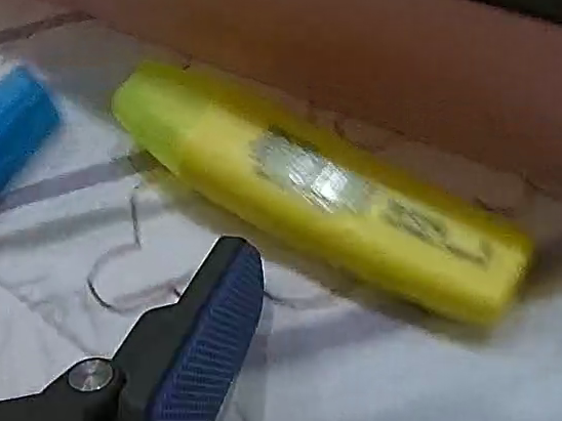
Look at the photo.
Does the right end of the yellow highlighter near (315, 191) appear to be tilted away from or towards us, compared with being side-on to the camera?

towards us

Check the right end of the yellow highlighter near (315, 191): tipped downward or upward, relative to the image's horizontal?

downward

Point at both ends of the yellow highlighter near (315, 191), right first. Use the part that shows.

(515, 293) and (123, 78)

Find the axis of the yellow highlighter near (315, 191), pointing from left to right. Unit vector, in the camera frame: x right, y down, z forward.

(0.78, 0.45, -0.44)

